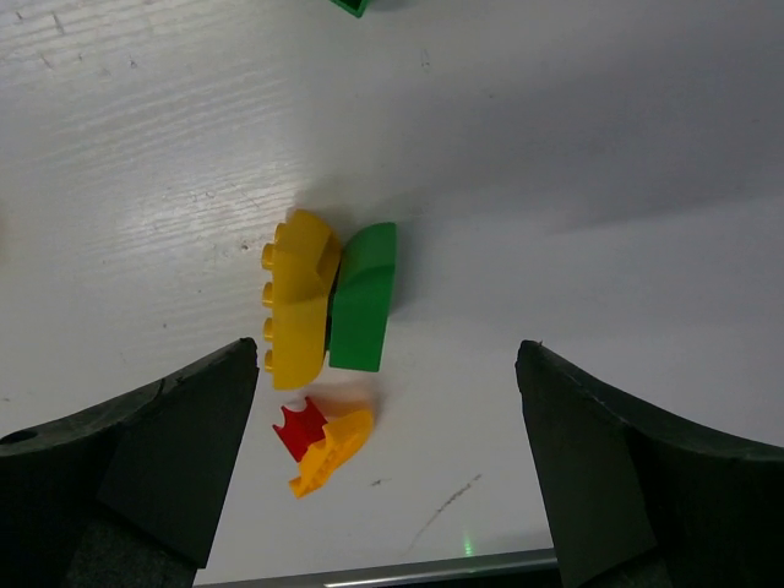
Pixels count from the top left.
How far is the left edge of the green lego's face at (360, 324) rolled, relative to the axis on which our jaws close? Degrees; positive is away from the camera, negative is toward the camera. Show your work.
Normal (right, down, forward): (-0.01, 0.55, -0.83)
Line between the fingertips: (1.00, 0.00, -0.03)
Result: -1
